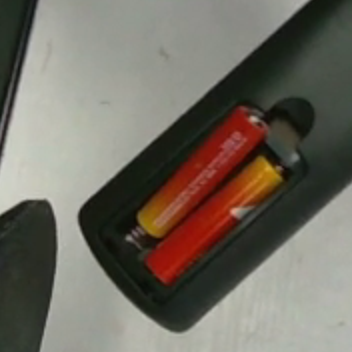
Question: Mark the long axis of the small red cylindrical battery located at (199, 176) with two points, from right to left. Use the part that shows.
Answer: (261, 115) and (135, 238)

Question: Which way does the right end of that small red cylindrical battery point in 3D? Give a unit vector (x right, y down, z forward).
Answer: [0.70, -0.69, -0.15]

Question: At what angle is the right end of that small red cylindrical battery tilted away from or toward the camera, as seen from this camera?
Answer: toward by 8°

